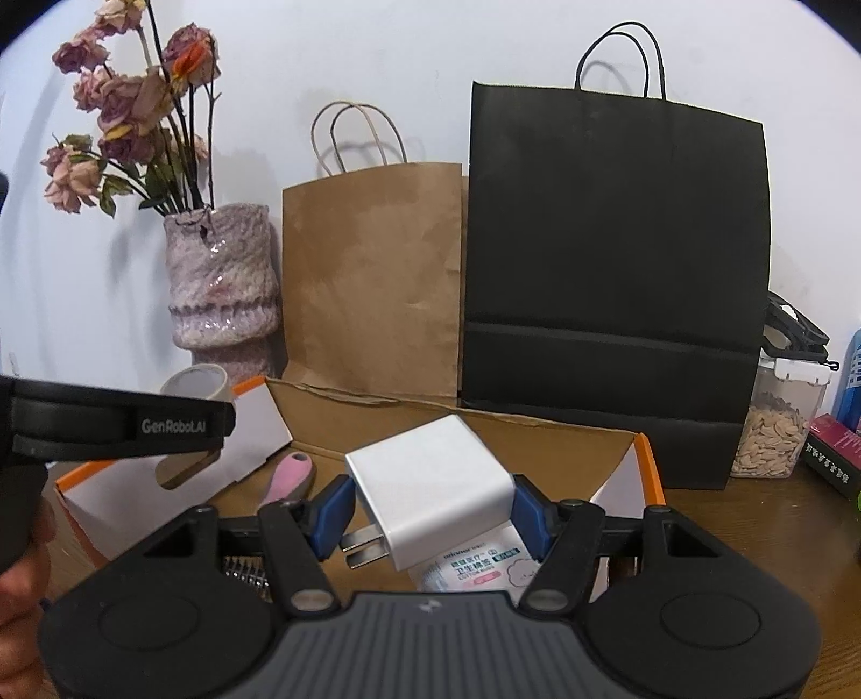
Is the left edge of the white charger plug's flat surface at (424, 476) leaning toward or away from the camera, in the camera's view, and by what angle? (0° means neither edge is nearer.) 4 degrees away from the camera
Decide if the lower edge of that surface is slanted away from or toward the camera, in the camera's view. Toward the camera
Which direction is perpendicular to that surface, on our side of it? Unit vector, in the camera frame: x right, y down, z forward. (-0.04, -0.86, -0.50)
